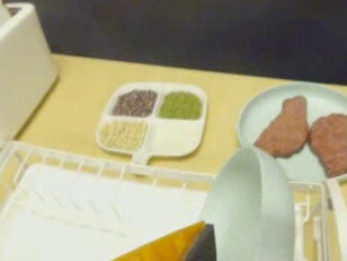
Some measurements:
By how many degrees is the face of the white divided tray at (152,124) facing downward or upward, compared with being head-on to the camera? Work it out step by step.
Normal (right, down, forward): x=-0.09, y=-0.72, z=-0.68
Result: up by 48 degrees
